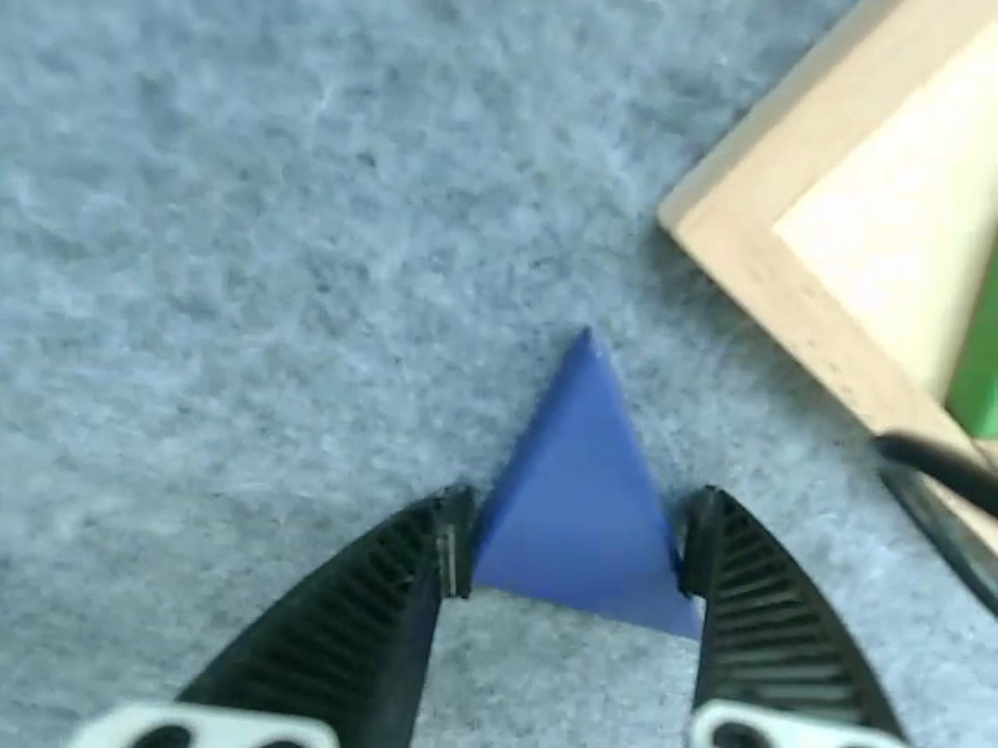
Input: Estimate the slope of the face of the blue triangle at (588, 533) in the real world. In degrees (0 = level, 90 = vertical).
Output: 3 deg.
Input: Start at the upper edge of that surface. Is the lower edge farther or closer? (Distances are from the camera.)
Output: Farther.
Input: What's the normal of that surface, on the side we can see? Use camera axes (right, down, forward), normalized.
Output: (0.05, 0.48, -0.88)
